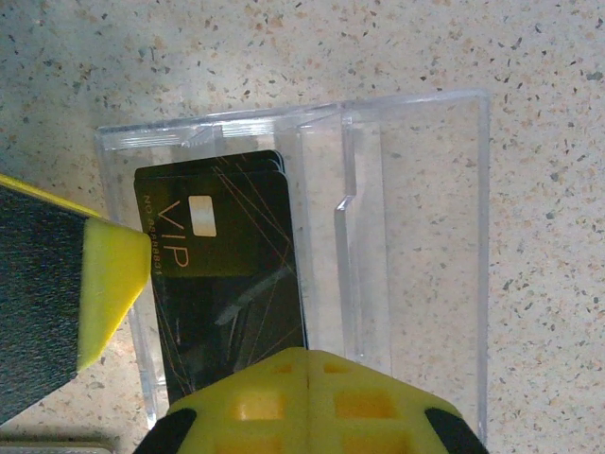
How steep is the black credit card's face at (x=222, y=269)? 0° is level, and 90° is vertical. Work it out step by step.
Normal (right, down, forward): x=-0.27, y=0.18, z=-0.95
Up: x=0.10, y=0.17, z=-0.98
Result: 21 deg
